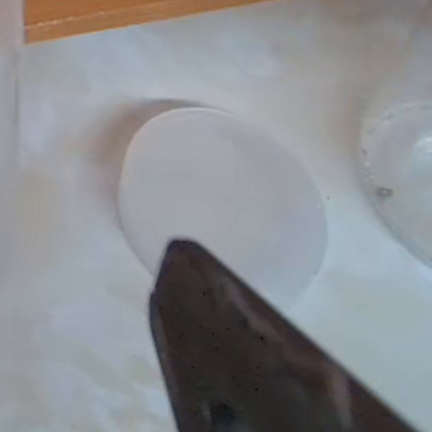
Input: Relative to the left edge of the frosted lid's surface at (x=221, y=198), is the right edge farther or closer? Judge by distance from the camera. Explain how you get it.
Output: Normal (right, down, forward): (0.24, -0.42, -0.88)
Result: Farther
